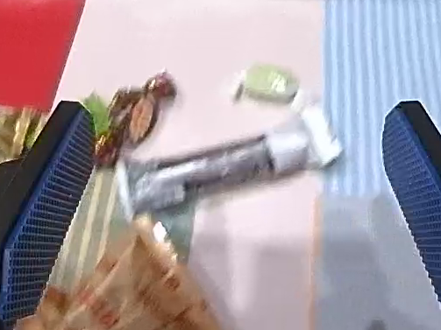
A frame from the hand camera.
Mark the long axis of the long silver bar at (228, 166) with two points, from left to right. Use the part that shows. (119, 195) and (336, 132)
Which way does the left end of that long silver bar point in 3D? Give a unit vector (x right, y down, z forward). [-0.96, 0.28, -0.07]
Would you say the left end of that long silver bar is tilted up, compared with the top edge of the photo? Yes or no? No.
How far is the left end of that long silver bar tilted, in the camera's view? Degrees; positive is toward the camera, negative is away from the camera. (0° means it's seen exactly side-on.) 5
